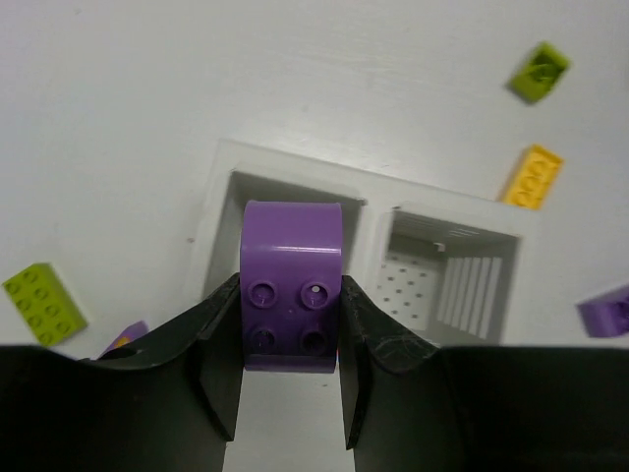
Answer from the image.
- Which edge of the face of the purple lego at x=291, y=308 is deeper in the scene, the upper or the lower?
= lower
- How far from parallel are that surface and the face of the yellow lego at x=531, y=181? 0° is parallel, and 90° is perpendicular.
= 17 degrees
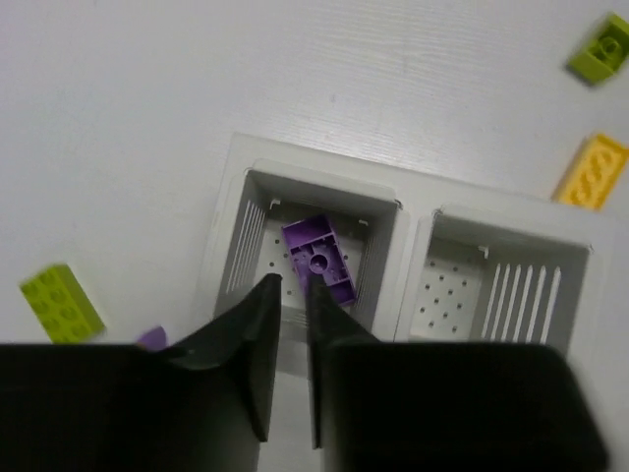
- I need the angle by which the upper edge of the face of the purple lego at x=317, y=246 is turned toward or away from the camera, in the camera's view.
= 11 degrees away
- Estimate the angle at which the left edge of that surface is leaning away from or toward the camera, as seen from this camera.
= 3 degrees away
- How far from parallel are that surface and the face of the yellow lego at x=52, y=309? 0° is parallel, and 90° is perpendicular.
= 9 degrees
